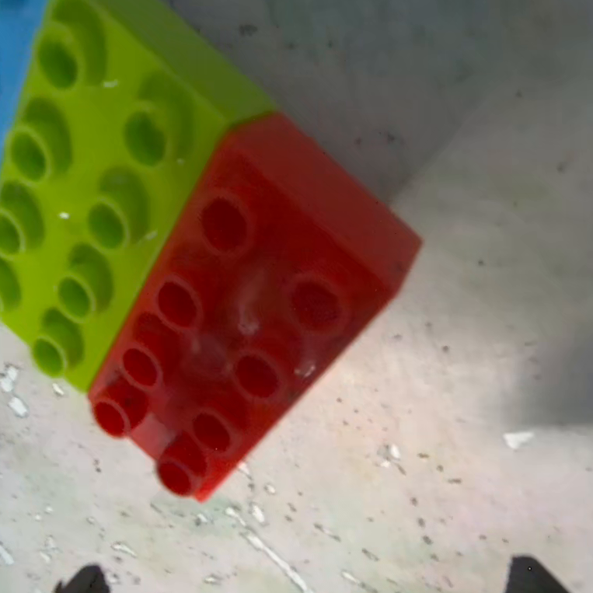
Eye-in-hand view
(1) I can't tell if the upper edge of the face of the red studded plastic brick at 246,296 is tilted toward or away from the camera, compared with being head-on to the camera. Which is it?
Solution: toward
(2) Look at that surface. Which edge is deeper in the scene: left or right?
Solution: left
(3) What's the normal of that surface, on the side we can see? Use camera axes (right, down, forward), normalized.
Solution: (-0.37, 0.40, -0.84)
